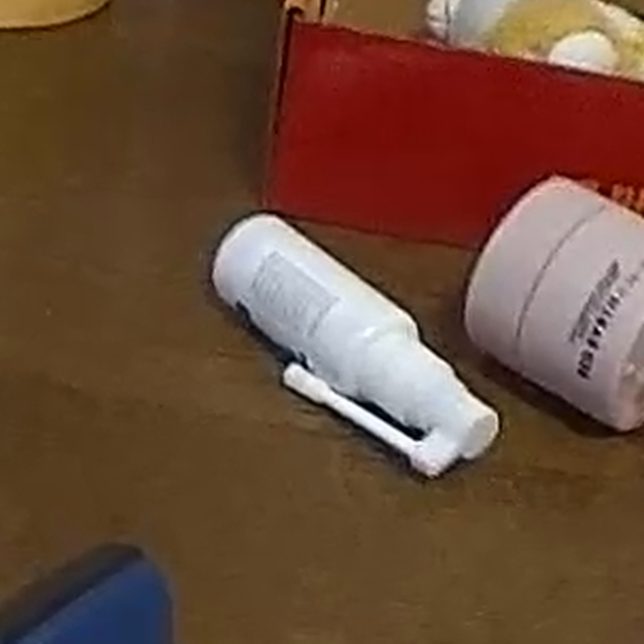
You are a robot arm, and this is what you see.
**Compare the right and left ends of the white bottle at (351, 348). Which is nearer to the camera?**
the right end

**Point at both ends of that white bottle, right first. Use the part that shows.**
(475, 462) and (228, 231)

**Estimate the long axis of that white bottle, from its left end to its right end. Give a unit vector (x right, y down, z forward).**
(0.64, 0.60, -0.48)

